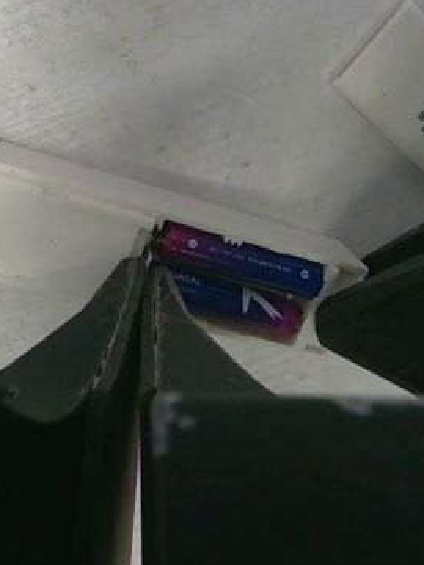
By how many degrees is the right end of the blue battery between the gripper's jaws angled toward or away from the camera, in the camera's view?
Away from the camera by 21 degrees

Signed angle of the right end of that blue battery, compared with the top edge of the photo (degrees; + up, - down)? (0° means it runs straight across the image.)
-15

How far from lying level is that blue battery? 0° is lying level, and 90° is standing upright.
0 degrees

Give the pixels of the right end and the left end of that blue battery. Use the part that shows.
(323, 284) and (152, 238)

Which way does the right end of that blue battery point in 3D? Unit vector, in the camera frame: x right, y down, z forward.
[0.91, 0.23, 0.33]

